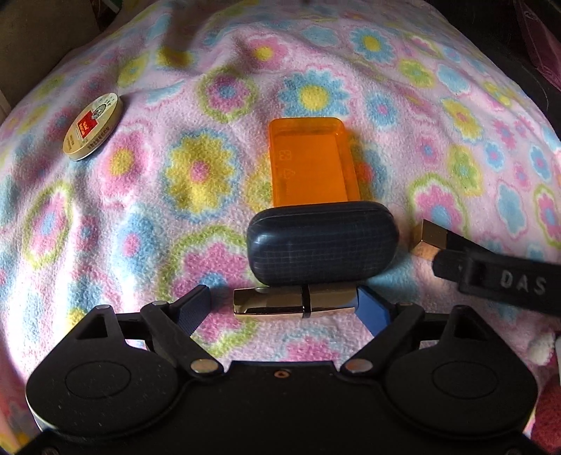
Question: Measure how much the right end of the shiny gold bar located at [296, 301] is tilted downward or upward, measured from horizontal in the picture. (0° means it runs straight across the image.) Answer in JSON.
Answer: {"direction": "up", "degrees": 3}

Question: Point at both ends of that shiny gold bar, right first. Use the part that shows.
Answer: [359, 296] and [233, 303]

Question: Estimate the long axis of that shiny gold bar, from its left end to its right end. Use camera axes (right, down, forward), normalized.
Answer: x=1.00, y=-0.05, z=-0.02

